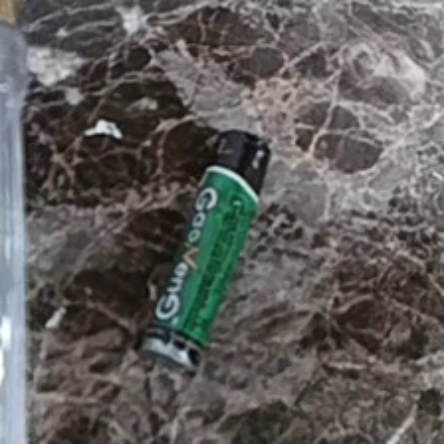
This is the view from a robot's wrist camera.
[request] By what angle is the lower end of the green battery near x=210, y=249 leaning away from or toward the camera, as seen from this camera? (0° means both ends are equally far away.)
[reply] 21° toward
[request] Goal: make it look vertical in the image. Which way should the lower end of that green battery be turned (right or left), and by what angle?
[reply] turn it 20° right
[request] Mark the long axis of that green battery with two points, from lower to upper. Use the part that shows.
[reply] x=166, y=362 and x=250, y=134
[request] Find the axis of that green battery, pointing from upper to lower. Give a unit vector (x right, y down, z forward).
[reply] x=-0.33, y=0.86, z=-0.39
